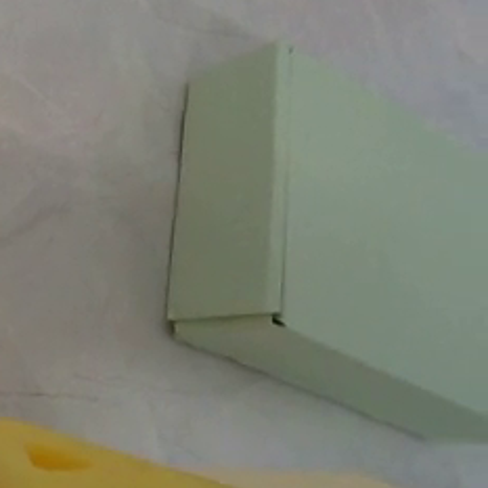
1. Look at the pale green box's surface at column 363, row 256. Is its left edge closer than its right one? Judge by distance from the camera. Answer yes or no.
Yes
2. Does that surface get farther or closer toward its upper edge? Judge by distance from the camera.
Farther
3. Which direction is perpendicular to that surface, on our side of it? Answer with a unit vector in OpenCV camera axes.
x=0.77, y=-0.17, z=-0.61
